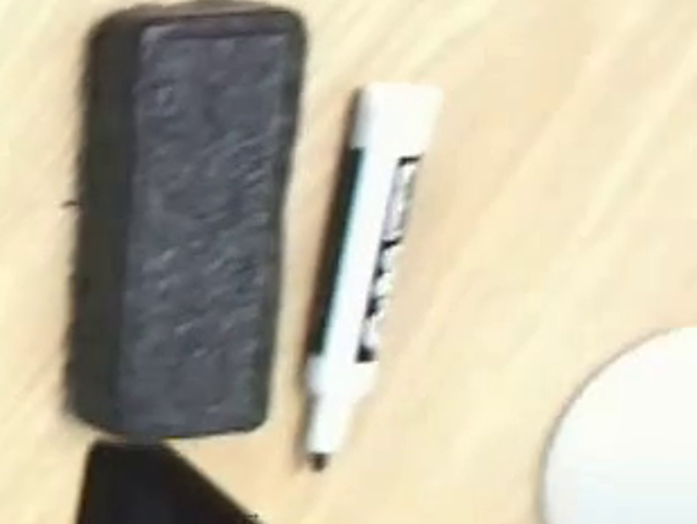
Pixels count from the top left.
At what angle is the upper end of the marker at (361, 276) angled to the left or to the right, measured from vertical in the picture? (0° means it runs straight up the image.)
to the right by 12°
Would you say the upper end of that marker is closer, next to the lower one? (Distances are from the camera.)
yep
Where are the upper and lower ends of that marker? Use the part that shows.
(403, 83) and (320, 464)
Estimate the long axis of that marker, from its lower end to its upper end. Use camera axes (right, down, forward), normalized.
(0.17, -0.97, -0.18)
